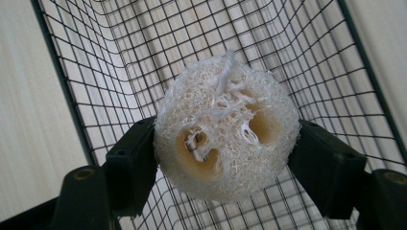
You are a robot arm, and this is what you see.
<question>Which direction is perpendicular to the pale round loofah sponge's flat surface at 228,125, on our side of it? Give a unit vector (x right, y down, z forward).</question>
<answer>(0.06, 0.11, -0.99)</answer>
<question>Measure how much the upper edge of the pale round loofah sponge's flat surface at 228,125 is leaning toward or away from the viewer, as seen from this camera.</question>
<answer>Toward by 9 deg.</answer>
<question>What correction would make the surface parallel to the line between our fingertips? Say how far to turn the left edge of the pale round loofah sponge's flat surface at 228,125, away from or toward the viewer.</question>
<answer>Turn it away from the viewer by 3 deg.</answer>
